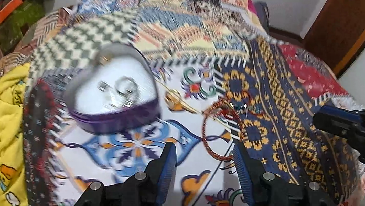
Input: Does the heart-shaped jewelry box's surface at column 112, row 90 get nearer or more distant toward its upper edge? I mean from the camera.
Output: more distant
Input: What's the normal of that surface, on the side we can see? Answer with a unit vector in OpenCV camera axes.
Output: (0.12, -0.54, -0.84)
